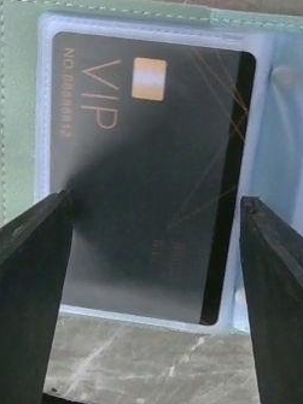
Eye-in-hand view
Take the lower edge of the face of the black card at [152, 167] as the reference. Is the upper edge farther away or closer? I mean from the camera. closer
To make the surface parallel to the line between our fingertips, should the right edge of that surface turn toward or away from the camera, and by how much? turn it 5° away from the camera
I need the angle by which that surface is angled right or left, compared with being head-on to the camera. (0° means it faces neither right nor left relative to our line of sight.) 8° left
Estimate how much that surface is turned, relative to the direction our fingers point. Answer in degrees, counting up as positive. 31
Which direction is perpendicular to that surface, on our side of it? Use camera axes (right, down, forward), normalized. [-0.13, 0.42, -0.90]
